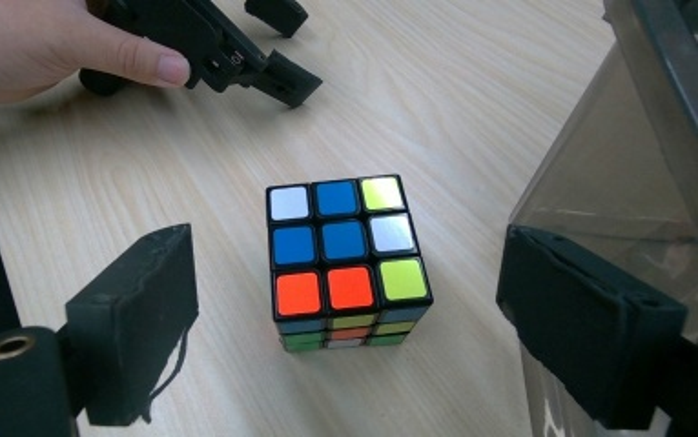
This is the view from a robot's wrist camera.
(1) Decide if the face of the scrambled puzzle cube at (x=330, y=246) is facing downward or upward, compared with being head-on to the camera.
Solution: up
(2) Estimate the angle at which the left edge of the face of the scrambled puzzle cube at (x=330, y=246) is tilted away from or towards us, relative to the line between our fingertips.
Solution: 2° away
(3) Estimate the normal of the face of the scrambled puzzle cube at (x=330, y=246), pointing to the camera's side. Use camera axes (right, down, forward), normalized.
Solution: (0.05, -0.49, -0.87)
